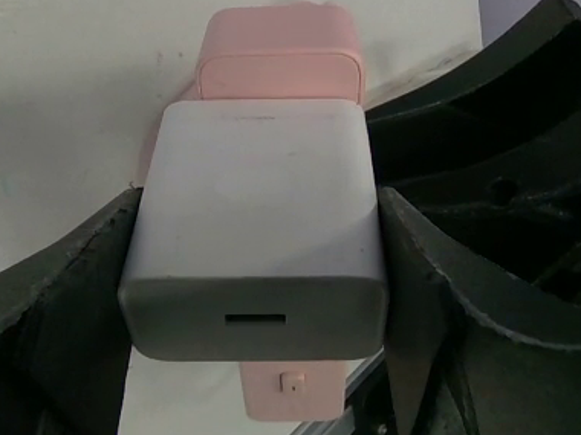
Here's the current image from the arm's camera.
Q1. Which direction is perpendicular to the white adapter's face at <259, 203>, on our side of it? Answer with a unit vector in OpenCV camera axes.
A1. x=-0.01, y=-0.64, z=-0.77

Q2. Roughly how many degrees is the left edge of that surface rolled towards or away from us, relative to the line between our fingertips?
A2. Away by 1 degree.

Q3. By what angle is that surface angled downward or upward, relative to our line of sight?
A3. Up by 41 degrees.

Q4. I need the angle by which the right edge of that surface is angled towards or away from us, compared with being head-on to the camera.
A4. Towards by 4 degrees.

